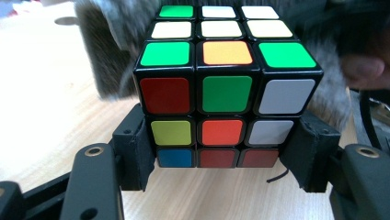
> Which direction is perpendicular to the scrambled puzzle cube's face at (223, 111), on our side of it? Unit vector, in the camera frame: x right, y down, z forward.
x=-0.02, y=0.66, z=-0.75
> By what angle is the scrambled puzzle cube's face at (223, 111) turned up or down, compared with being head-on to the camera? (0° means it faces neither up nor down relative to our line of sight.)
down by 42 degrees
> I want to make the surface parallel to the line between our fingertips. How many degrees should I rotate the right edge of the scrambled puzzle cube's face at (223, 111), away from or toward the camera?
turn it away from the camera by 1 degree
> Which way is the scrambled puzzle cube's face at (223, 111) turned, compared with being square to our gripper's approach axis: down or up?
down
